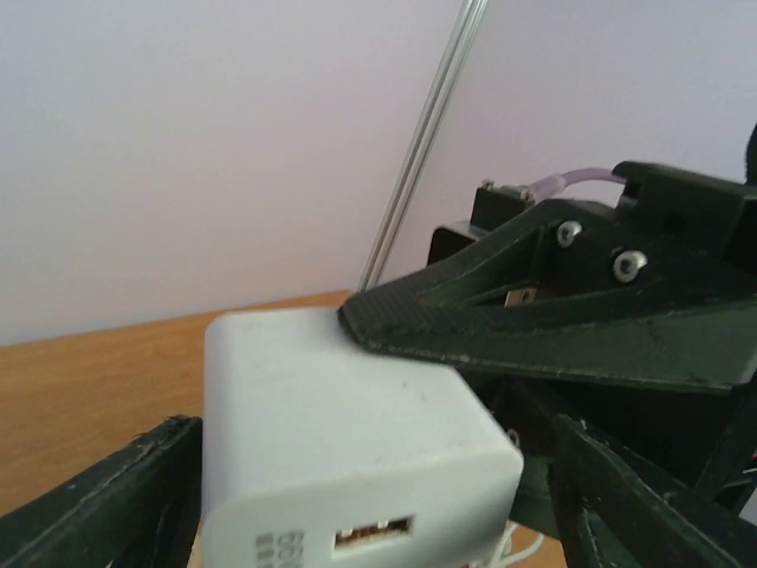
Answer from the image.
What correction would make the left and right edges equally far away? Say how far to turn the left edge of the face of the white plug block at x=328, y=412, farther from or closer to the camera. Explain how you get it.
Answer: Normal (right, down, forward): (0.08, -0.87, -0.49)
Result: turn it farther from the camera by 1 deg
